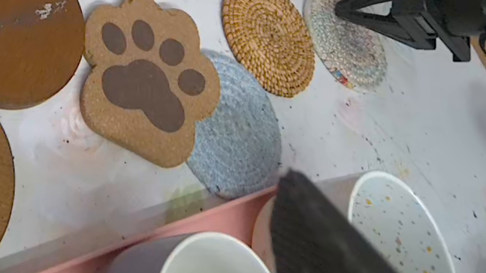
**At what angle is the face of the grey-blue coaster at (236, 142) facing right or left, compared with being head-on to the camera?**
42° right

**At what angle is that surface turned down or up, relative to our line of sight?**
16° up

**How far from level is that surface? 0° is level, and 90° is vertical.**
1°

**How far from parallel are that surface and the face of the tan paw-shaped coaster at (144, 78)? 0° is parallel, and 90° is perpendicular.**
6°

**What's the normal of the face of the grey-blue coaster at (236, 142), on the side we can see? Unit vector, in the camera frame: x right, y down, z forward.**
[0.66, -0.22, -0.72]

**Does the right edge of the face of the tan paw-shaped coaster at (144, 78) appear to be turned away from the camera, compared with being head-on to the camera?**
Yes

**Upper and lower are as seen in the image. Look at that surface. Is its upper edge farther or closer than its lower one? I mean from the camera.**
Farther

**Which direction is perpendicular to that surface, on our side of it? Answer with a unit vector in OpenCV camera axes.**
[0.58, -0.27, -0.77]

